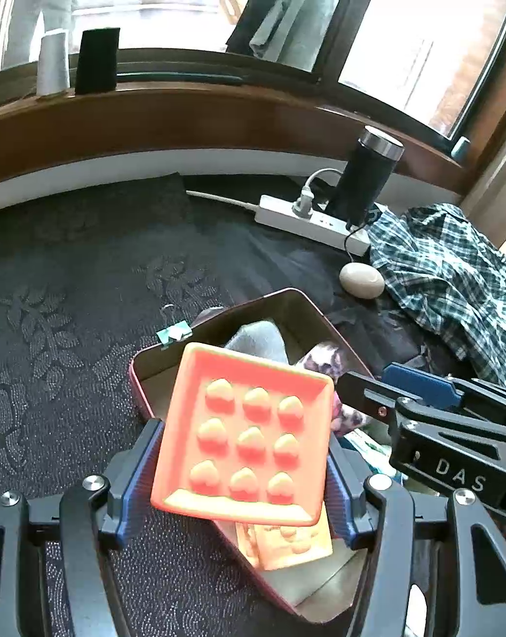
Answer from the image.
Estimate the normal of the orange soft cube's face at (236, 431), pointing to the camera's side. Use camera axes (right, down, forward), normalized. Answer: (0.29, -0.40, -0.87)
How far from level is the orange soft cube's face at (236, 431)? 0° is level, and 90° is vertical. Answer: 12 degrees
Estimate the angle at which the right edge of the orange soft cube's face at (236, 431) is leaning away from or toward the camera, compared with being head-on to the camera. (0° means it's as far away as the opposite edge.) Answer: 14 degrees away from the camera
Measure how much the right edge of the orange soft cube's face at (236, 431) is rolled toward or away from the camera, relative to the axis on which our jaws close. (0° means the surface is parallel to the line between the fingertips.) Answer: 13 degrees away from the camera
